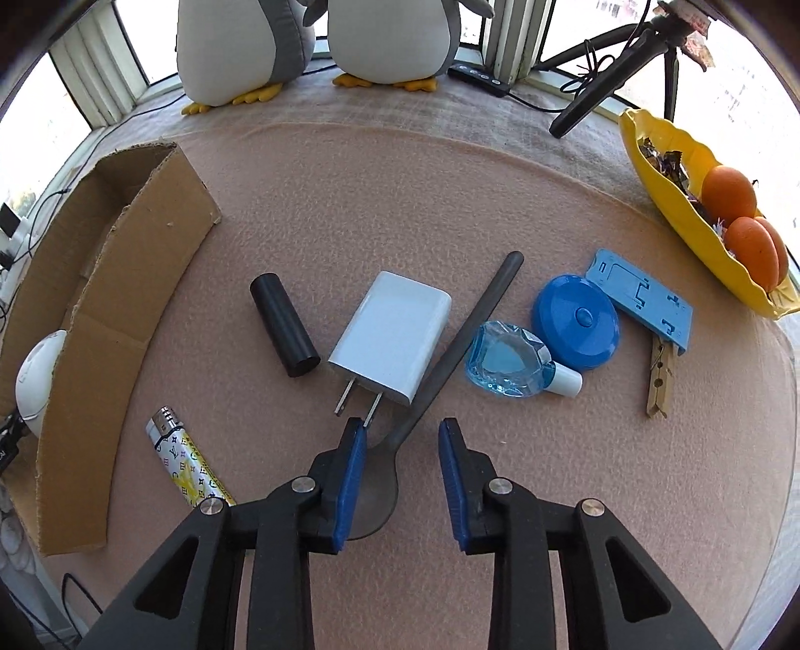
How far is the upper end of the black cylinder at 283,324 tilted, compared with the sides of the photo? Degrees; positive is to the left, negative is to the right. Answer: 26
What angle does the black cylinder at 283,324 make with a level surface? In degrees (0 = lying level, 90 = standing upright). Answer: 0 deg
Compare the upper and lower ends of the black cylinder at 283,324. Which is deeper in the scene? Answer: the upper end
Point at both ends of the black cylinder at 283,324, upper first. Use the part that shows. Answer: 260,275 and 307,372
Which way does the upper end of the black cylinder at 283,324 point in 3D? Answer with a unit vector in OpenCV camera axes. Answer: [-0.53, -0.79, 0.31]
